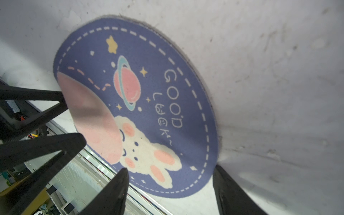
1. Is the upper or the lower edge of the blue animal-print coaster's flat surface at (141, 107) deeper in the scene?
The lower edge
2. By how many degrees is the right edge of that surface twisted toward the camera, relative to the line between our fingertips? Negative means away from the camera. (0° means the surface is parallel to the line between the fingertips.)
25
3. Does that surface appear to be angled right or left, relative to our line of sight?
Left
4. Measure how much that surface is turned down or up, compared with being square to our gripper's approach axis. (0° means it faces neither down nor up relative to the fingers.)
Down by 1 deg
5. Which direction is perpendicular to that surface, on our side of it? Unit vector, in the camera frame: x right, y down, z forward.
[-0.41, 0.43, -0.81]
